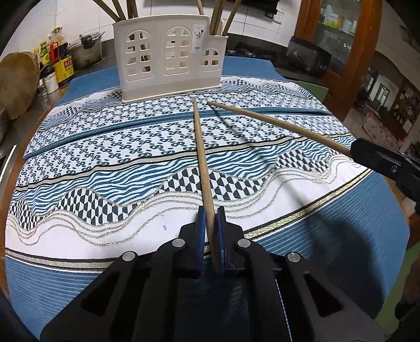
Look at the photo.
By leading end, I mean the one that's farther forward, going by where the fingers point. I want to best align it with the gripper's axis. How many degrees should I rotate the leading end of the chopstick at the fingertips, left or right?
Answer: Turn it 9° right
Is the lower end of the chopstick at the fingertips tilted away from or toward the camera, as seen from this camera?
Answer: Toward
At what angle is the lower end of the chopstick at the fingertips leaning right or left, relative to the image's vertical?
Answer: 8° right
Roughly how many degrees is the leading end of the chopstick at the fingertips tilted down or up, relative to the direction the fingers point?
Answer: 37° up
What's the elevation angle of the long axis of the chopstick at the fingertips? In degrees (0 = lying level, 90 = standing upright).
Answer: 1°
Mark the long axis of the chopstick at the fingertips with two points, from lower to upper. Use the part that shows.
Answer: (217,271) and (194,97)
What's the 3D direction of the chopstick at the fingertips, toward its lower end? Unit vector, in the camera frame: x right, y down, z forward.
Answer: x=0.13, y=0.78, z=-0.61
